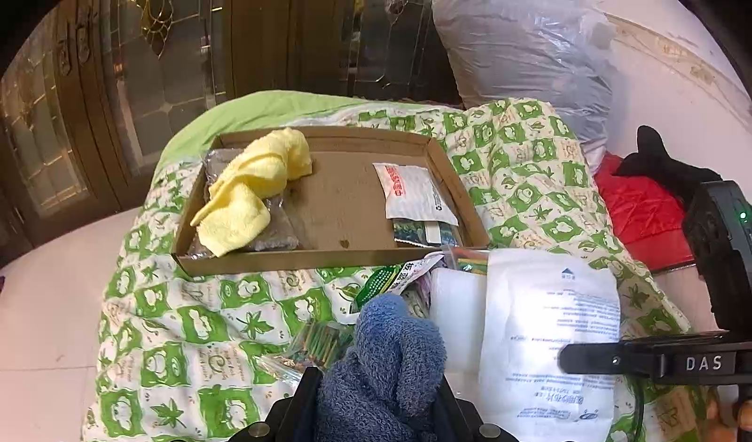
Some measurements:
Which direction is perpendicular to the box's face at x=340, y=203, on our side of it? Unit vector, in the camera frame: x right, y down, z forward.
x=0.19, y=-0.67, z=-0.72

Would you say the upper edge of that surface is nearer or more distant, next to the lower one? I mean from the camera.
more distant

